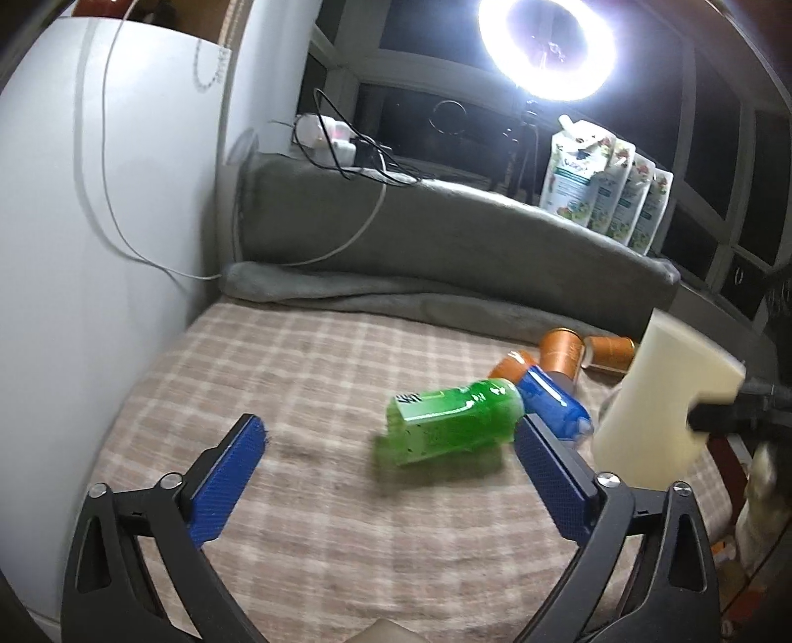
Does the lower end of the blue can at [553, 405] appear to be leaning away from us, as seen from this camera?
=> no
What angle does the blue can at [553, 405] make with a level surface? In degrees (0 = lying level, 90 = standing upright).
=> 2°
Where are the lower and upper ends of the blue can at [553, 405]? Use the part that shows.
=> [583, 436] and [523, 375]
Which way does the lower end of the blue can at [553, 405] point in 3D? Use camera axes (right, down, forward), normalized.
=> x=0.41, y=0.51, z=-0.75
